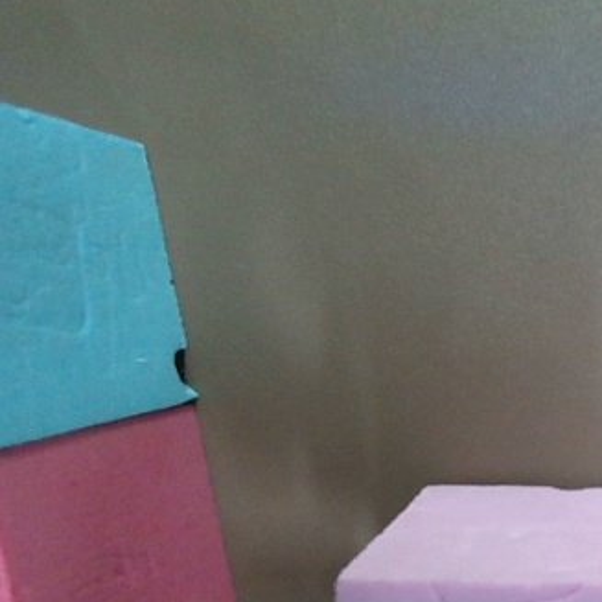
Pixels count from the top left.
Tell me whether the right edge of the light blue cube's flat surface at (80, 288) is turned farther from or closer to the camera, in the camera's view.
farther from the camera
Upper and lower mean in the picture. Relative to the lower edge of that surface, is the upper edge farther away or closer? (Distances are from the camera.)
farther away
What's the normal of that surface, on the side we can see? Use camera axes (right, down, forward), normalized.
x=0.89, y=-0.13, z=-0.43
